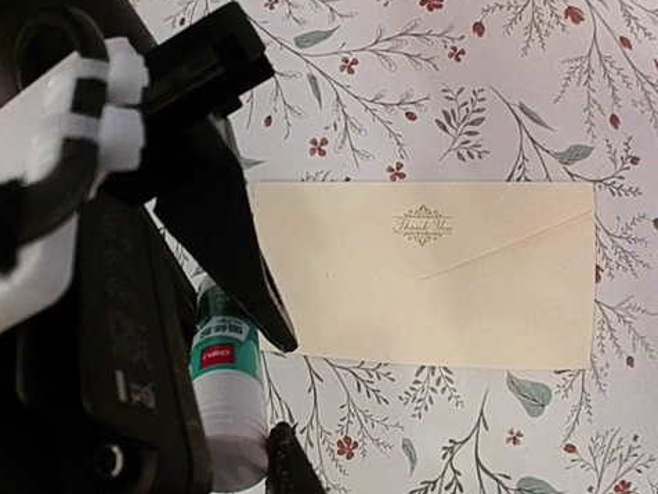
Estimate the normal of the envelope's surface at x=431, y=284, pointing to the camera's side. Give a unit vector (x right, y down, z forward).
[-0.21, -0.12, -0.97]
